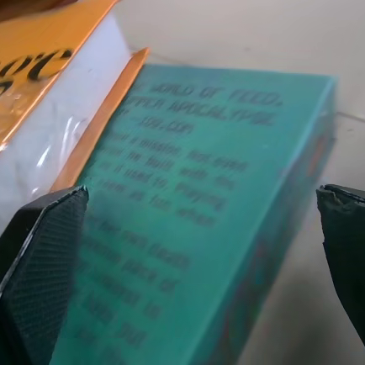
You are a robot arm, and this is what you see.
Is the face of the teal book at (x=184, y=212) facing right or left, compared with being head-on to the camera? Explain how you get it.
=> Normal (right, down, forward): x=-0.37, y=-0.57, z=-0.73
Result: Left
